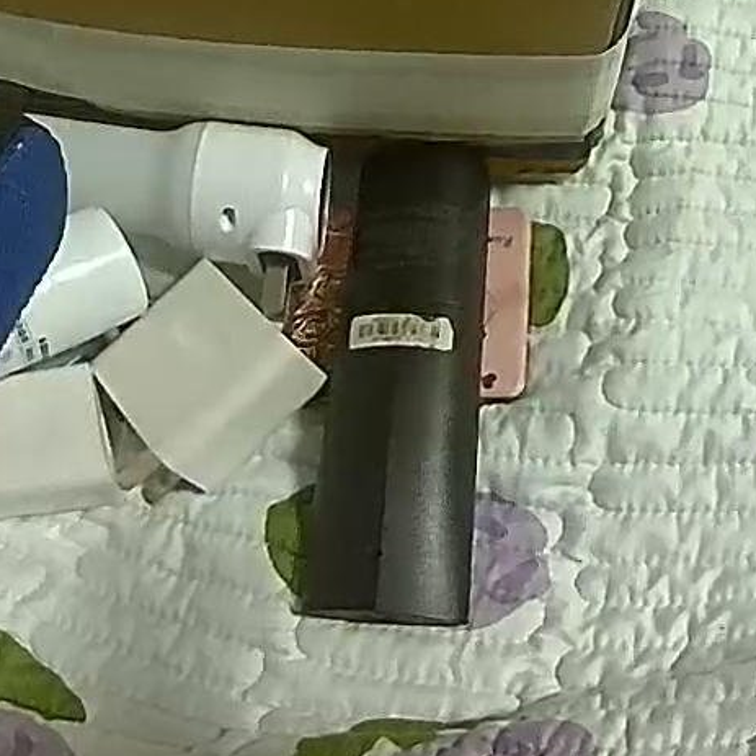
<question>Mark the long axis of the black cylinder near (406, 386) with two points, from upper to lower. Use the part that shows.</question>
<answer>(428, 143) and (386, 626)</answer>
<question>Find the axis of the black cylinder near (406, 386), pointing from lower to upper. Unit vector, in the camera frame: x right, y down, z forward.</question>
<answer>(0.10, -0.92, 0.38)</answer>
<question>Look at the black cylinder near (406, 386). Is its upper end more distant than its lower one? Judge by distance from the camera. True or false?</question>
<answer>true</answer>
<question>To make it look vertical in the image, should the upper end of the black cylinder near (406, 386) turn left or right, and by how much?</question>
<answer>turn it left by 5°</answer>
